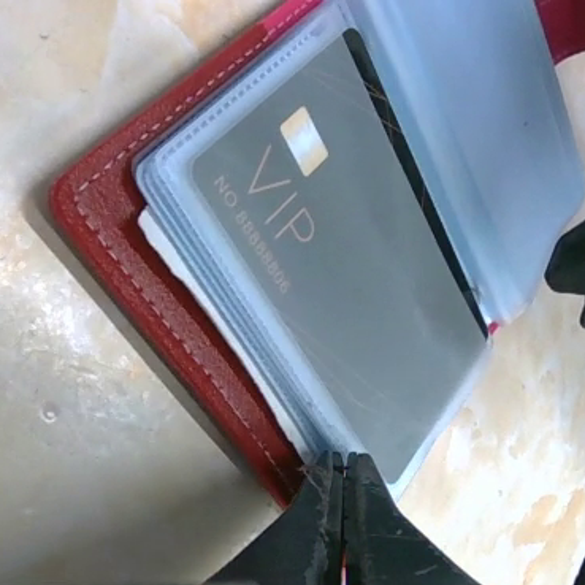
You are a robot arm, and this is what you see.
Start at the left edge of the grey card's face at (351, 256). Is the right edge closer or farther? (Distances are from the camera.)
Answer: Farther
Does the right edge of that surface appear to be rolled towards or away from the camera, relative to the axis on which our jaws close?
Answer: Away from the camera
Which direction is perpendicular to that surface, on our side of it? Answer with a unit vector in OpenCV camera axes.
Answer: [0.67, -0.03, -0.74]
